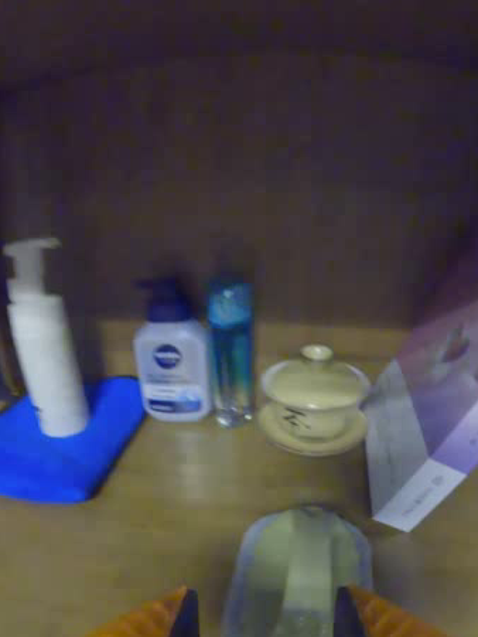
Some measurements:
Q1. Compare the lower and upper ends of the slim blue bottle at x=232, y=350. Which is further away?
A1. Lower

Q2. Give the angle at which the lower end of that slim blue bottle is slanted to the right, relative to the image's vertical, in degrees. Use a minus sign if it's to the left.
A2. 3

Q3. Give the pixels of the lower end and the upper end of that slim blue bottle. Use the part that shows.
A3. x=236, y=426 and x=229, y=273

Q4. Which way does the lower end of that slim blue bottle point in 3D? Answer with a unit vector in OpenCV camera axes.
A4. [0.03, 0.91, 0.41]

